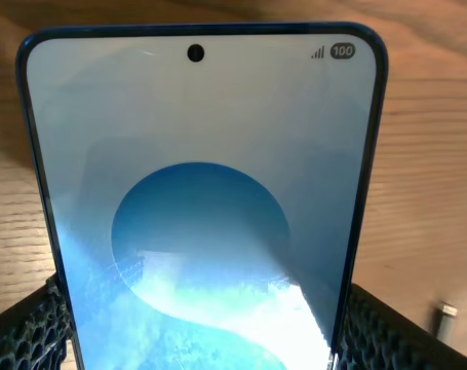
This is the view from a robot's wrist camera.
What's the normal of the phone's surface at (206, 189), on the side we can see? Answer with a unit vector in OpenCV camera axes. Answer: [0.06, 0.33, -0.94]
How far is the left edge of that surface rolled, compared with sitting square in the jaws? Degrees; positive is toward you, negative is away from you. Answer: -1
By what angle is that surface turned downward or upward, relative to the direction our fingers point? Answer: 7° up
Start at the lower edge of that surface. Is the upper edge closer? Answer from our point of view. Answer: Yes
